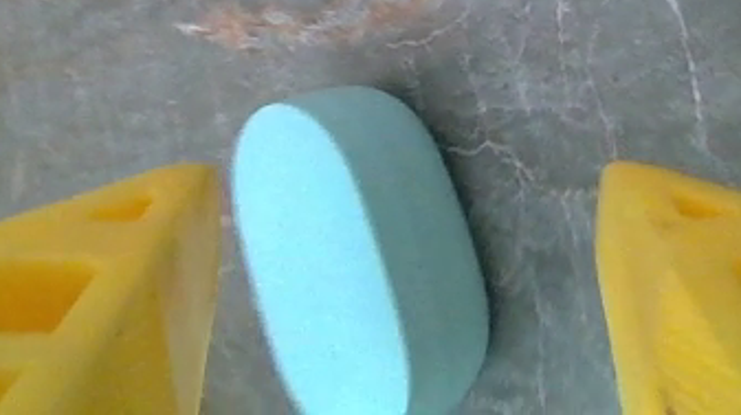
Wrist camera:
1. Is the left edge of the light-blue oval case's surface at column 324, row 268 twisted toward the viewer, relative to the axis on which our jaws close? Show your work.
Normal (right, down, forward): [-0.74, 0.29, -0.60]
Line between the fingertips: [1.00, 0.01, -0.04]
Result: no
